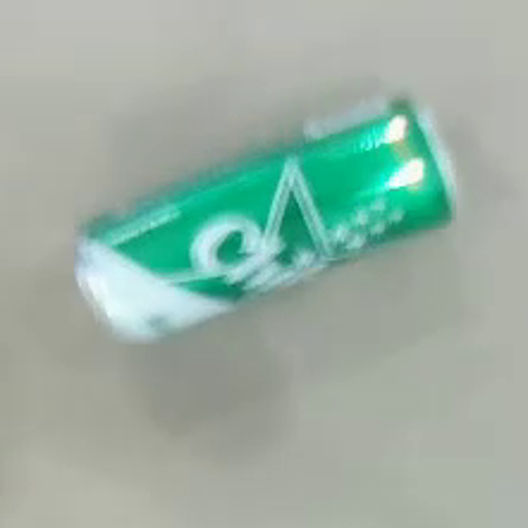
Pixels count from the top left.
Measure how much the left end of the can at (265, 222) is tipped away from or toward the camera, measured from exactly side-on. away from the camera by 3 deg
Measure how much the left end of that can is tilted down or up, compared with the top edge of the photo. down by 24 deg
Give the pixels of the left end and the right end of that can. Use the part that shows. (91, 308) and (443, 147)
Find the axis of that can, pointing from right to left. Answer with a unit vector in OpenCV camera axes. [-0.90, 0.42, 0.08]
